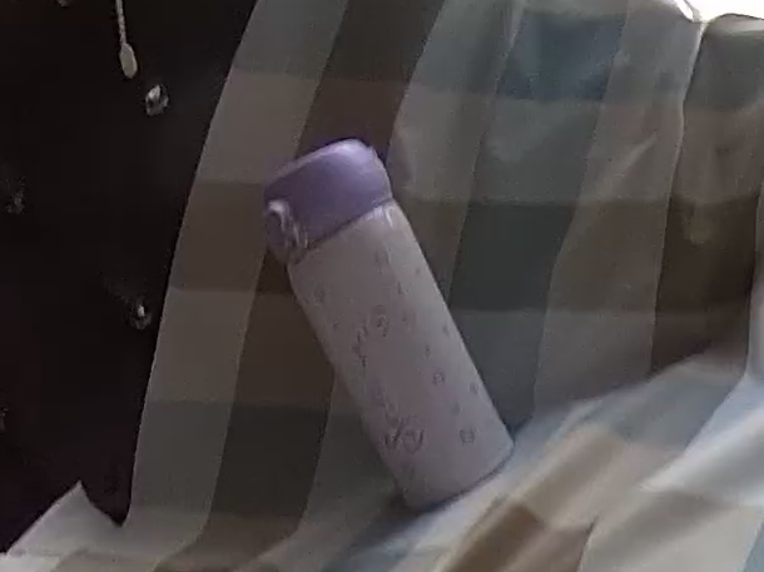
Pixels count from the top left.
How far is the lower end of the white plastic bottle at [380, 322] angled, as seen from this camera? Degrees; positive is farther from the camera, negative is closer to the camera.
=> 4
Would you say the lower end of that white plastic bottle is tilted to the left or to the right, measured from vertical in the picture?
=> right
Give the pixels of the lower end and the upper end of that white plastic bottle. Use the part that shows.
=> [463, 491] and [307, 153]
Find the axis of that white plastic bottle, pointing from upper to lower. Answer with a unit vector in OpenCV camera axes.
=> x=0.45, y=0.89, z=0.03
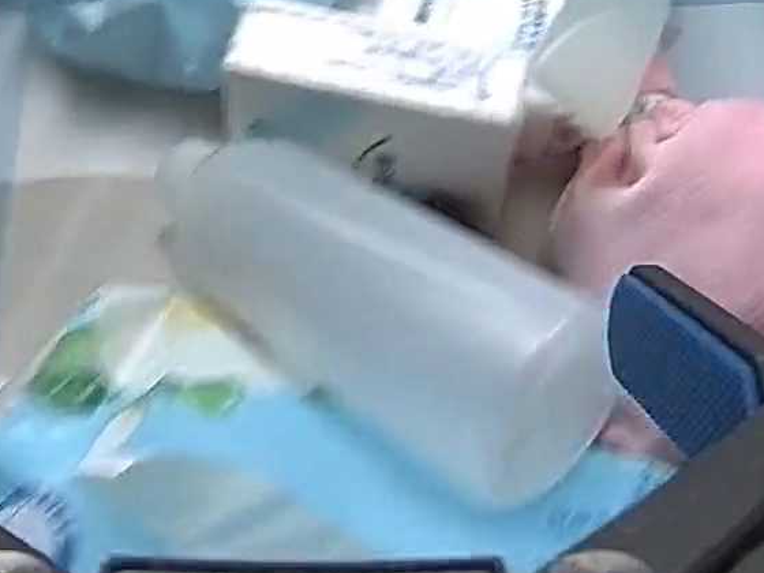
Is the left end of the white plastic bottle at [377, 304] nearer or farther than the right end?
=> farther
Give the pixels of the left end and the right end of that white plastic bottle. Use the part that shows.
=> [165, 160] and [591, 440]
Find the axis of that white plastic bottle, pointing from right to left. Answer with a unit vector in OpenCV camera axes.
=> x=-0.70, y=-0.45, z=0.55
